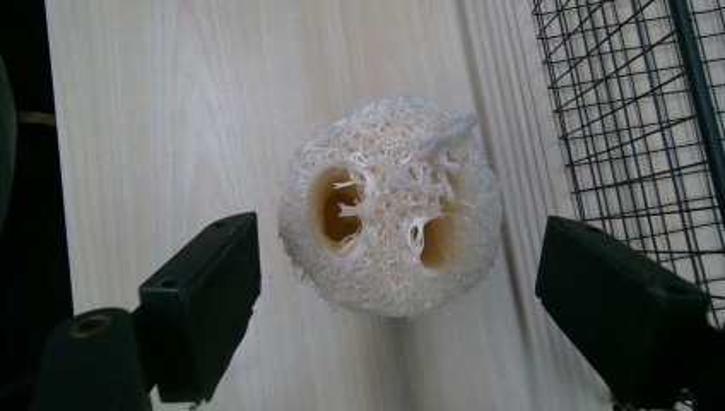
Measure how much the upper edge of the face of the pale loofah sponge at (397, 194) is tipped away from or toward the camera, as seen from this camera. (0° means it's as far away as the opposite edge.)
1° toward the camera
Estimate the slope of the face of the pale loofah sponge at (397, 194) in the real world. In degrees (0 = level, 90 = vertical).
9°
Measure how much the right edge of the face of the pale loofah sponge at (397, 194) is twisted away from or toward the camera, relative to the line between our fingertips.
4° toward the camera
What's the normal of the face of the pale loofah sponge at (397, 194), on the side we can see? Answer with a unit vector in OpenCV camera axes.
(-0.07, 0.05, -1.00)
